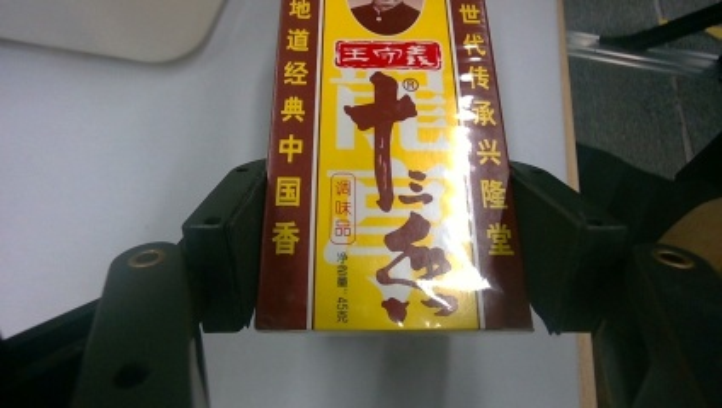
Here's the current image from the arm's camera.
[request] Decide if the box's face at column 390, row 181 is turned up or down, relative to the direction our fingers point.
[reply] Up
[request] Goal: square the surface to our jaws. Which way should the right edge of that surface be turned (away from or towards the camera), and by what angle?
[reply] Turn it towards the camera by 2°
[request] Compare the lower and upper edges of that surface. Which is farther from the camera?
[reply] Upper
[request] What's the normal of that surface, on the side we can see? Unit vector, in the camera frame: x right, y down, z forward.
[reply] [0.04, -0.33, -0.94]
